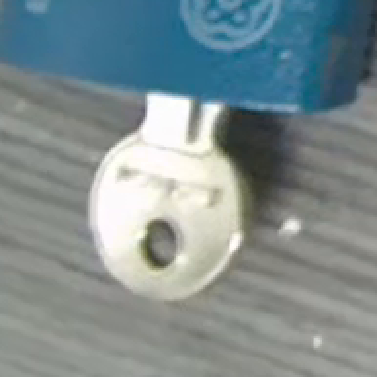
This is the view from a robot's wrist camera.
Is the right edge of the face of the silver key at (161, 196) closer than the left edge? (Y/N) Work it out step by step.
Normal (right, down, forward): [-0.64, 0.16, -0.75]
Result: Y
